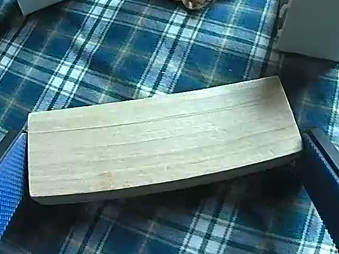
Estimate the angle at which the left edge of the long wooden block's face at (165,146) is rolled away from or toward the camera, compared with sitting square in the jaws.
2° away
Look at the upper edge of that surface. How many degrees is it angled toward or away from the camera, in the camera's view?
20° away
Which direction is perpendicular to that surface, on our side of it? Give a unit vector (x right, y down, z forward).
[-0.02, -0.40, -0.92]
